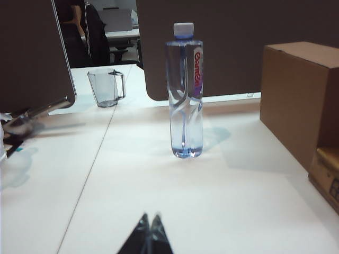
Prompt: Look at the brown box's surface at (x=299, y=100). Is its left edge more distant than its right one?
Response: yes

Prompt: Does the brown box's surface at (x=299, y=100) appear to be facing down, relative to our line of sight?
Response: yes

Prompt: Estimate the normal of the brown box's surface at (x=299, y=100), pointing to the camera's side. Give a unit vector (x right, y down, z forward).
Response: x=-0.99, y=0.11, z=0.03

